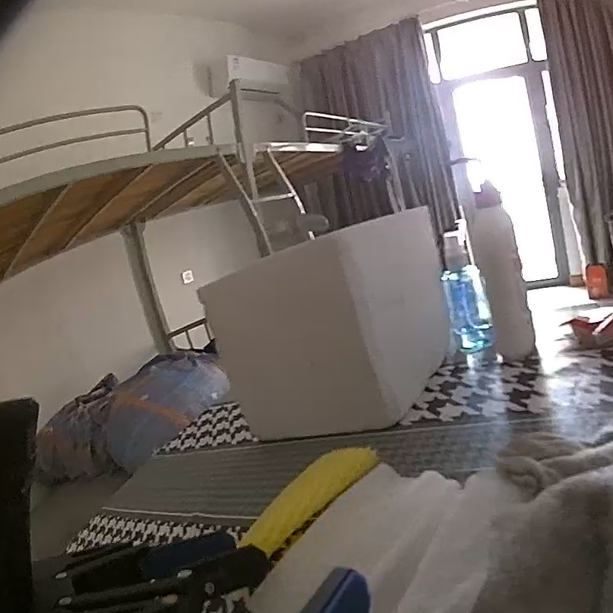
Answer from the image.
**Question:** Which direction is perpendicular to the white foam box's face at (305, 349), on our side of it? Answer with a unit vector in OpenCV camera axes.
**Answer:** (-0.56, 0.31, -0.77)

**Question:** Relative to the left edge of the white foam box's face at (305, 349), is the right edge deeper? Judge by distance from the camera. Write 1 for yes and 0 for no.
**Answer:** 0

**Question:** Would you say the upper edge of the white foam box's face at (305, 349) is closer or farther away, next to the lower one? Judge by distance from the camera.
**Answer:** Closer

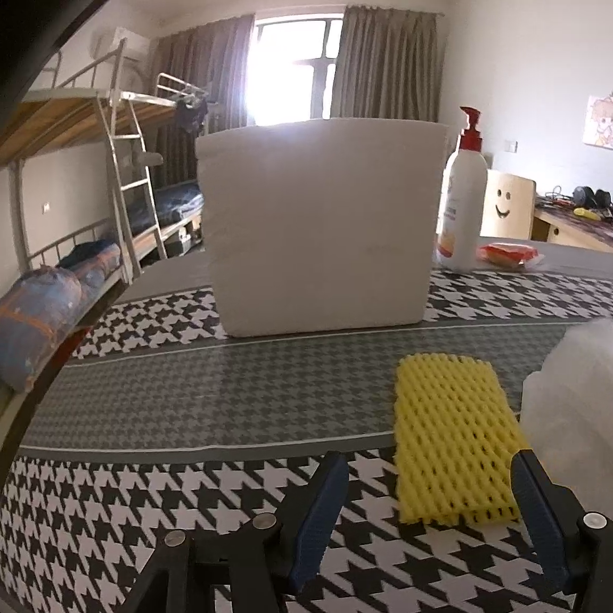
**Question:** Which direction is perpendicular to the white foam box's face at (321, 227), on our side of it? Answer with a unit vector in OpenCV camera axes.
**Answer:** (-0.06, 0.48, -0.87)

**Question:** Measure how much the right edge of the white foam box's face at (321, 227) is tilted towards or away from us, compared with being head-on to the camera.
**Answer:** Towards by 3°

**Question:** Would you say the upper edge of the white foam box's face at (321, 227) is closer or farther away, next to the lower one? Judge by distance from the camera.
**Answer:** Closer

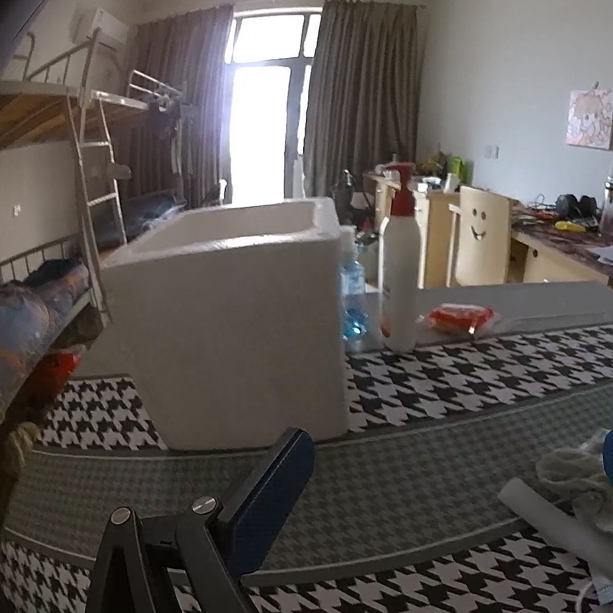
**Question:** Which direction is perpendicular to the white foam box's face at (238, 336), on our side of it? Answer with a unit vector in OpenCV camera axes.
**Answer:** (-0.02, 0.43, -0.90)

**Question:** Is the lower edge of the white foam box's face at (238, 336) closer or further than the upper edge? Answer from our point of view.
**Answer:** Further

